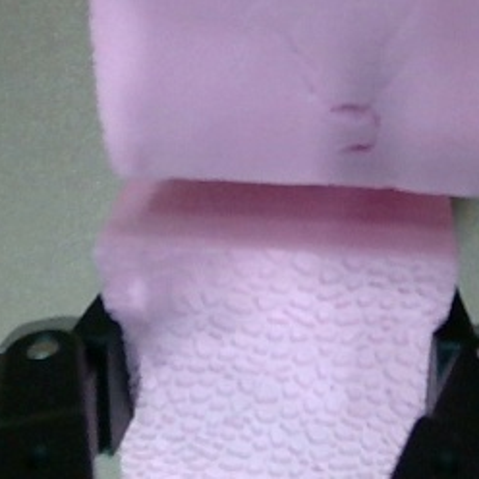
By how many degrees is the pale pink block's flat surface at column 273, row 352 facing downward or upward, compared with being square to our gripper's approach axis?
Down by 12°
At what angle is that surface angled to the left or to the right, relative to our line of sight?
Left by 5°
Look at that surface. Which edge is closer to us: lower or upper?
Upper
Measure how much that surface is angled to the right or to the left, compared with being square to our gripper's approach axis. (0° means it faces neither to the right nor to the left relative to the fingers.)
0°
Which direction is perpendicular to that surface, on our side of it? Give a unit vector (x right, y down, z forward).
x=-0.11, y=0.54, z=-0.83
